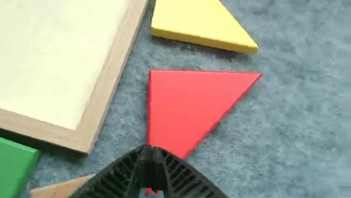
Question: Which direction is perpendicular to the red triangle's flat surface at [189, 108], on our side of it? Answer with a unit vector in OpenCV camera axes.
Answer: x=0.14, y=-0.31, z=-0.94

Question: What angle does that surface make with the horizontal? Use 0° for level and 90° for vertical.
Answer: 2°.

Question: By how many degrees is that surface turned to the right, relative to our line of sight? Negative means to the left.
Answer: 11

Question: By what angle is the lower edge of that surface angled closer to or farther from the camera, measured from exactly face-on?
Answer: Closer to the camera by 16°.

